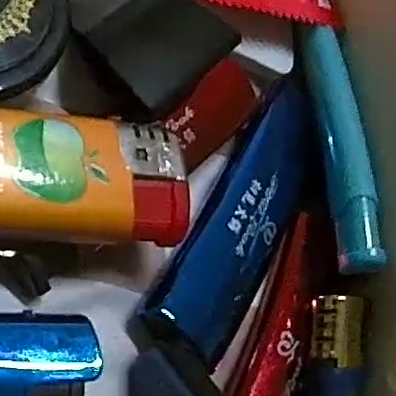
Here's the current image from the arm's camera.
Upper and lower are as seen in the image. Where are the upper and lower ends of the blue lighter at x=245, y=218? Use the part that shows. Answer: x=302, y=82 and x=174, y=349
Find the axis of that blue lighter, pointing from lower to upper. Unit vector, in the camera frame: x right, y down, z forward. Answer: x=0.41, y=-0.70, z=0.58
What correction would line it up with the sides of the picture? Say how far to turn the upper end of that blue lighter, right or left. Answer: turn it 26° left
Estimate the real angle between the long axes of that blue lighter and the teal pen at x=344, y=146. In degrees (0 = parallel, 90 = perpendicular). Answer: 31°
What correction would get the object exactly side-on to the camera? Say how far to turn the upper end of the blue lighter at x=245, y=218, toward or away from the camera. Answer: turn it 39° toward the camera
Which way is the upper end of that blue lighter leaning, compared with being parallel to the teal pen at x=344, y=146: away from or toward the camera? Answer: away
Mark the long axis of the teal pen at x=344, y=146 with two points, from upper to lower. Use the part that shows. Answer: x=311, y=23 and x=363, y=273
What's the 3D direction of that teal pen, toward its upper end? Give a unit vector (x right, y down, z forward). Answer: x=-0.06, y=-0.90, z=0.42
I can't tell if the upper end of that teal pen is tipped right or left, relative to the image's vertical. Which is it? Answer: left
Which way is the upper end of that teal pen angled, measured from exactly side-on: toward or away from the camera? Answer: away
